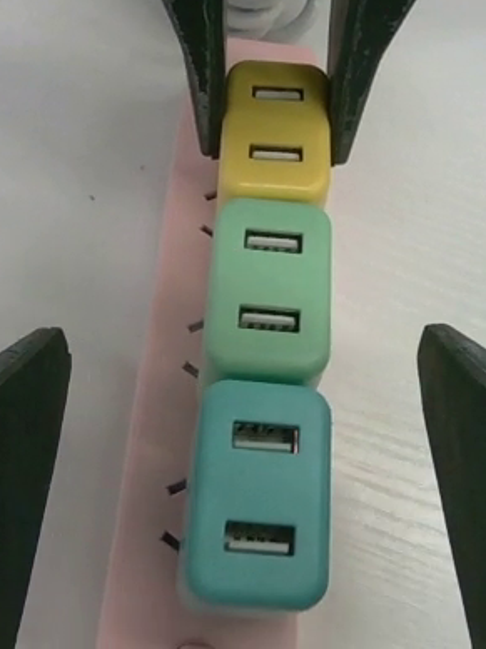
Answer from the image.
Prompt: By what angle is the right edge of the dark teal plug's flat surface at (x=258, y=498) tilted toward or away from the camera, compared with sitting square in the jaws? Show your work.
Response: Normal (right, down, forward): [-0.01, -0.39, -0.92]
Line between the fingertips: [1.00, -0.01, -0.01]
Result: 1° away from the camera

